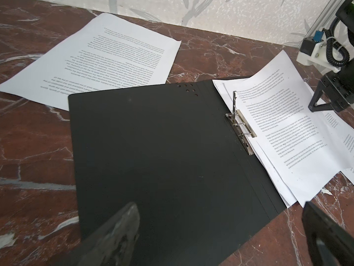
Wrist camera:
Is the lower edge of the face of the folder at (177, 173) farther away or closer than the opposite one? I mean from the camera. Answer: Closer.
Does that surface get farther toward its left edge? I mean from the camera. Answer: No.
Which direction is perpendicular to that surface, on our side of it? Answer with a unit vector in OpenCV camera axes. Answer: x=0.14, y=-0.54, z=-0.83
